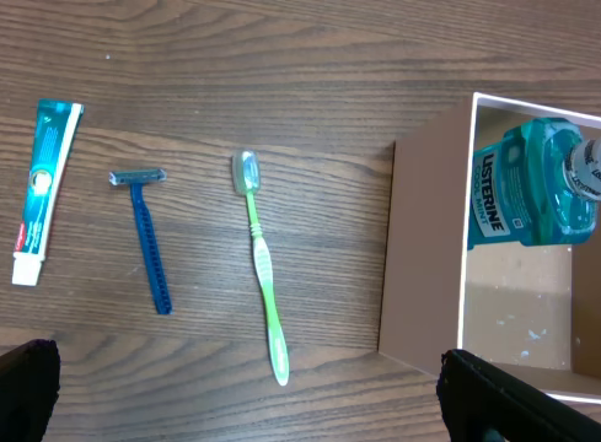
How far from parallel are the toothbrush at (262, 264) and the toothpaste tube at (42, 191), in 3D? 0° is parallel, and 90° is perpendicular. 18°
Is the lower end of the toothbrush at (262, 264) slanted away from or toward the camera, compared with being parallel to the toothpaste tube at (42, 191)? away
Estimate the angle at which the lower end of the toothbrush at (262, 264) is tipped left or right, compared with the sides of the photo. 11° right
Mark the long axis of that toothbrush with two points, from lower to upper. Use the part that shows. (285, 384) and (240, 151)
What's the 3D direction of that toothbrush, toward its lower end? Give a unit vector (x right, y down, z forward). [0.19, 0.98, -0.05]
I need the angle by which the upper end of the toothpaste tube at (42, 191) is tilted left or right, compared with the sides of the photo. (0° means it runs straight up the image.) 12° right
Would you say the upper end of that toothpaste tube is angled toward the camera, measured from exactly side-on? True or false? false
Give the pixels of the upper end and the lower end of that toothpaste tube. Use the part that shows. (62, 99) and (22, 285)
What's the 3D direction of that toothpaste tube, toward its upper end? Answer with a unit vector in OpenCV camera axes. [0.06, -0.97, 0.23]
